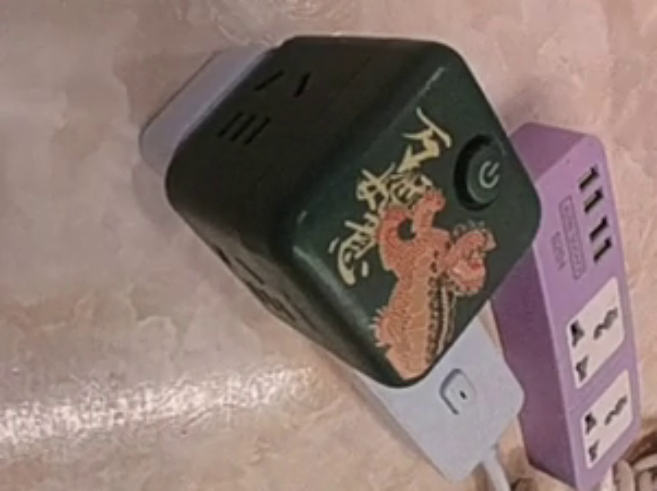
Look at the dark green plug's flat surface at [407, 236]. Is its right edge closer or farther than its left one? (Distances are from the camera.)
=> Farther.
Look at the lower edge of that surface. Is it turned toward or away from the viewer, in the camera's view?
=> Away.
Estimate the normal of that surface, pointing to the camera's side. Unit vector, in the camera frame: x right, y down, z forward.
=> x=0.55, y=0.24, z=-0.80
